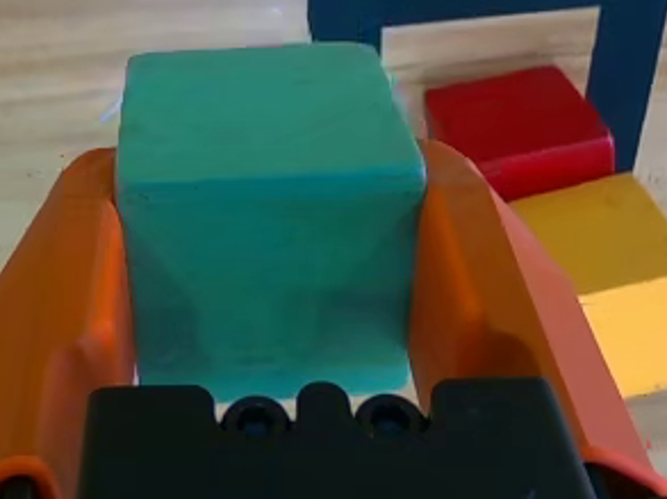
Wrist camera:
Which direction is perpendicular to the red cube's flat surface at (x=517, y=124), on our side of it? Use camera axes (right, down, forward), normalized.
[-0.15, -0.75, -0.65]
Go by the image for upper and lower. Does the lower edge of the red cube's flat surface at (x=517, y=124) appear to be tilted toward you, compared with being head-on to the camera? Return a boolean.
true
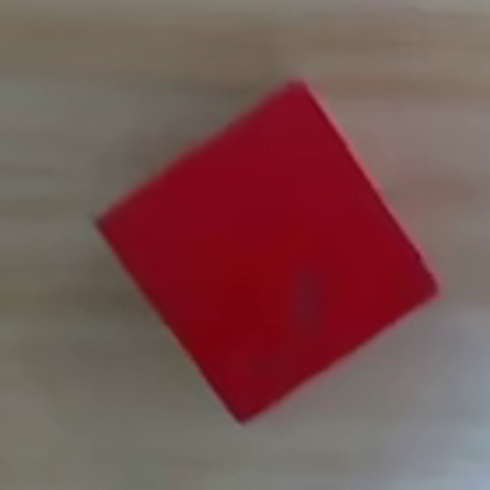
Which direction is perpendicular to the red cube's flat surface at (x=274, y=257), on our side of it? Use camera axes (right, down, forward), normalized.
[-0.07, 0.09, -0.99]
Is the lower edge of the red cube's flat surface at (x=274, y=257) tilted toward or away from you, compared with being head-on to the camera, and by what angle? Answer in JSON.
{"direction": "away", "degrees": 5}
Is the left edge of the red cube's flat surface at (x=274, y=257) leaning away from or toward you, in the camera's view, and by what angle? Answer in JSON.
{"direction": "away", "degrees": 3}
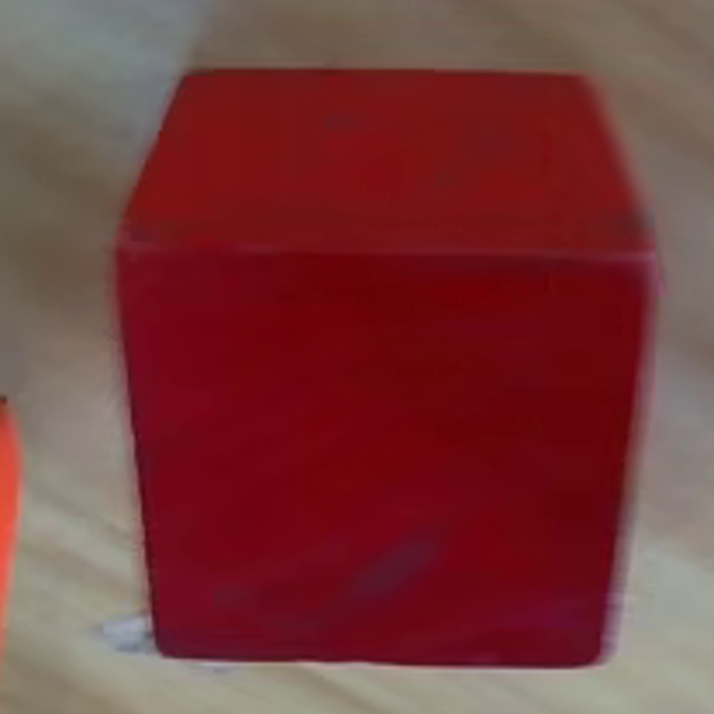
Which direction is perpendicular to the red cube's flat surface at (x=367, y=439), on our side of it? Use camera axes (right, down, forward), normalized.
[-0.03, 0.49, -0.87]
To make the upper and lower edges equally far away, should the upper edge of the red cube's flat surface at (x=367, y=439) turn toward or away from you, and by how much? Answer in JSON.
{"turn": "away", "degrees": 33}
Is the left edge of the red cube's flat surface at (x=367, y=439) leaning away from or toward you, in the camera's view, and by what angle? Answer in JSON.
{"direction": "away", "degrees": 2}
